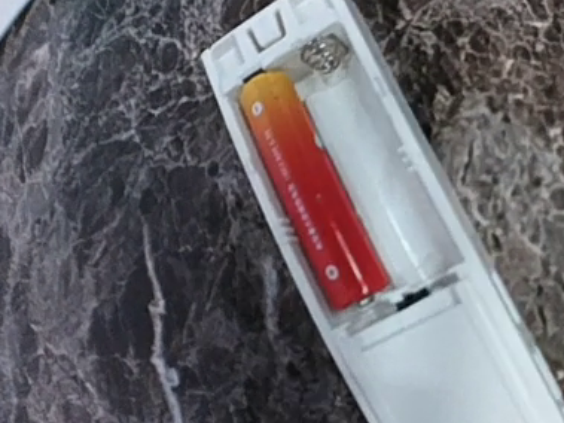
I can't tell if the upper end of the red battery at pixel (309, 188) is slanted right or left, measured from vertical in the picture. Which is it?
left
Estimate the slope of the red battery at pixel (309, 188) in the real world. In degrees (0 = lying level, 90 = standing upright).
1°
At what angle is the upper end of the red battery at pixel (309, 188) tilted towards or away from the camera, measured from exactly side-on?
14° away from the camera
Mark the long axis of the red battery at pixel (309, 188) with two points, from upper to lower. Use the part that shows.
(260, 74) and (362, 300)
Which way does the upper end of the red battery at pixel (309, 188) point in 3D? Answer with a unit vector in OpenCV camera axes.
[-0.41, -0.89, 0.21]
